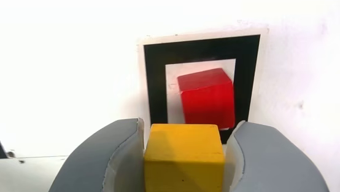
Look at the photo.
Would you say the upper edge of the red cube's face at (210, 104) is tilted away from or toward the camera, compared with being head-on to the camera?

Toward the camera.

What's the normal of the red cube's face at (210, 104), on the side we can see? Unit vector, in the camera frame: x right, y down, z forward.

[0.06, 0.35, -0.93]

